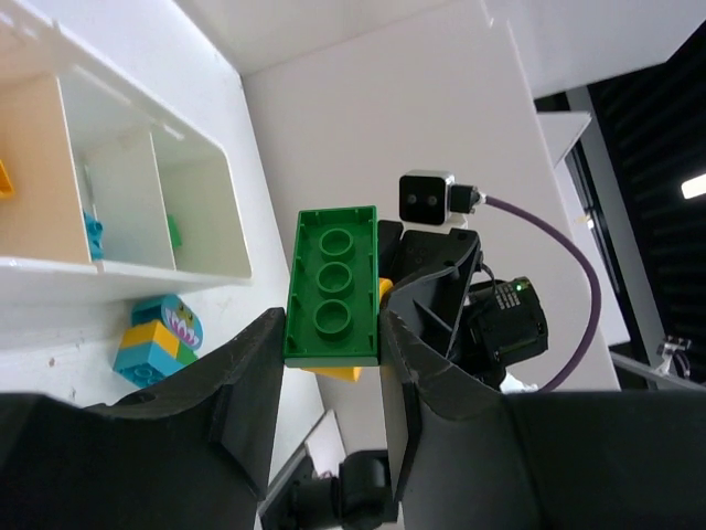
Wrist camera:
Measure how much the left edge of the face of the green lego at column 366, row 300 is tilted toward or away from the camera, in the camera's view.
away by 4°
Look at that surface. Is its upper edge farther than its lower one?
yes
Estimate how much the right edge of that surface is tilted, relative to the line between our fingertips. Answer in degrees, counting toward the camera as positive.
5
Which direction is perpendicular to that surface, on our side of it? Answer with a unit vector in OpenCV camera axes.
(-0.09, -0.60, -0.80)
